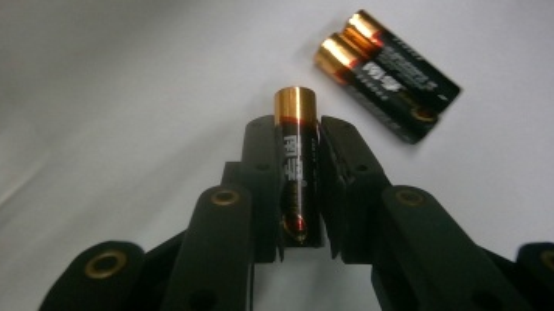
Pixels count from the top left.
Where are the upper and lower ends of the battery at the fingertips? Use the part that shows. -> x=294, y=87 and x=302, y=246
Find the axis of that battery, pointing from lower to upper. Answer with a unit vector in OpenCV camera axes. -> x=-0.03, y=-0.98, z=0.20
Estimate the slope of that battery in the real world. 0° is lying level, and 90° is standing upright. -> 5°
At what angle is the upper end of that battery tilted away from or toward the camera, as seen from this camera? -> 10° away
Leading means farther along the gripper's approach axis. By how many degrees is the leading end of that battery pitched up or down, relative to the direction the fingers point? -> 56° up
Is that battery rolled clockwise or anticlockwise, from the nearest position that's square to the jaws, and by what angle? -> 2° anticlockwise
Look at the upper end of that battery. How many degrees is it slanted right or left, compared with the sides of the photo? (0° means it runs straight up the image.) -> 3° left
